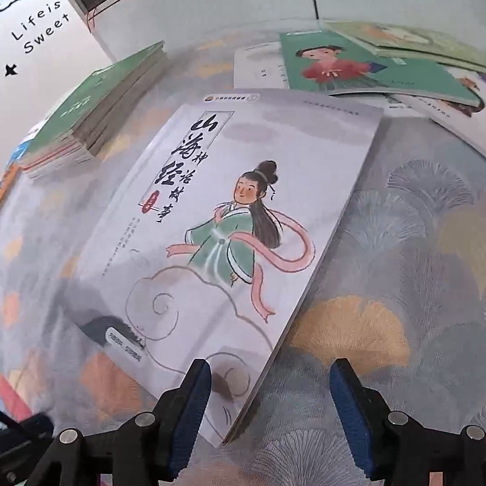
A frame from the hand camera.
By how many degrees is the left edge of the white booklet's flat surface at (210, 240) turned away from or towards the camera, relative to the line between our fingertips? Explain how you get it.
Normal (right, down, forward): (-0.29, -0.45, -0.84)
Line between the fingertips: (1.00, -0.01, -0.09)
Result: away by 12 degrees
